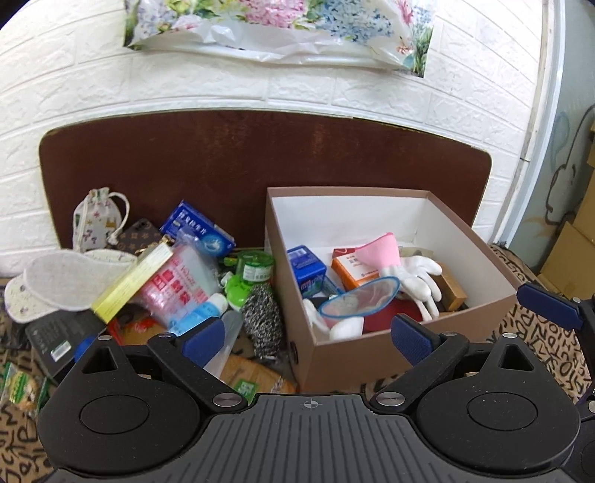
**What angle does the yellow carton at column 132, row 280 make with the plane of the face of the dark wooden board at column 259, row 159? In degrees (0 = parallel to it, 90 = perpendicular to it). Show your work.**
Ends: right column 170, row 245; left column 97, row 317
Axis, left to right (right, down, forward): (0.47, -0.59, 0.66)
Other normal: (0.24, 0.51, -0.83)
Result: 47°

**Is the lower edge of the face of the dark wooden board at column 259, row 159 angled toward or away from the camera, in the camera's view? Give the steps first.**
Normal (right, down, forward): (0.24, 0.51, -0.83)
Result: away from the camera

